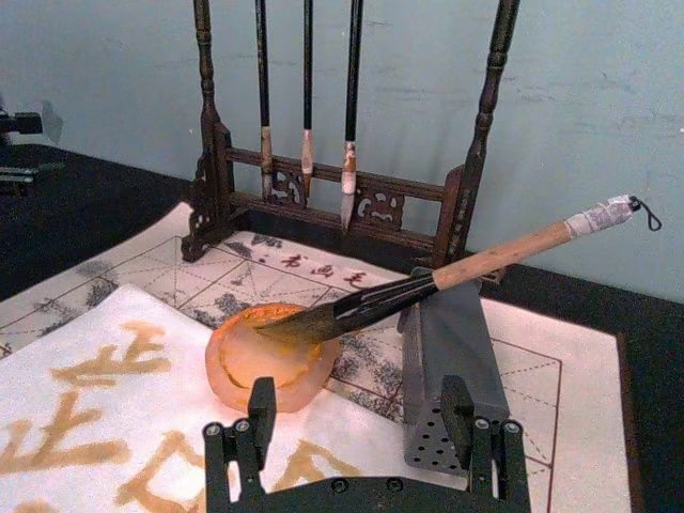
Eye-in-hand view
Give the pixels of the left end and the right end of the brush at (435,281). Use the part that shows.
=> (261,346) and (640,203)
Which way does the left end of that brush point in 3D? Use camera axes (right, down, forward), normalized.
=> x=-0.85, y=0.37, z=0.38
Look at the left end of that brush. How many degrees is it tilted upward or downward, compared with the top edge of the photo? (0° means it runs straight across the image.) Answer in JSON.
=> {"direction": "down", "degrees": 21}
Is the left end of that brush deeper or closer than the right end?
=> Deeper.
